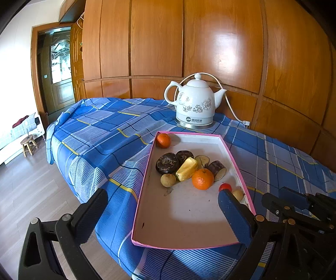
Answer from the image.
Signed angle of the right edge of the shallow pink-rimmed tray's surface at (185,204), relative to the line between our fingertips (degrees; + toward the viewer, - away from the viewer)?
0
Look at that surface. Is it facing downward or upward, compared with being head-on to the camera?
up
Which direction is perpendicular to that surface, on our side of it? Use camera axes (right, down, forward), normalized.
[0.03, -0.86, -0.51]
